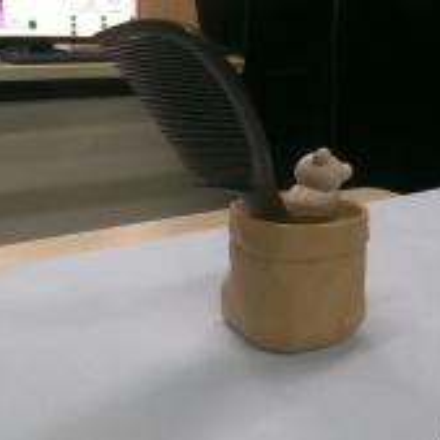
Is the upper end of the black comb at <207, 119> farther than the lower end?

Nope

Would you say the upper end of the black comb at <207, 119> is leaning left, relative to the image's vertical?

Yep

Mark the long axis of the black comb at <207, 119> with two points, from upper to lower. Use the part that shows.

<125, 8> and <283, 223>

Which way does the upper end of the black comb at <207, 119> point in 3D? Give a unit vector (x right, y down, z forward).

(-0.48, -0.56, -0.67)

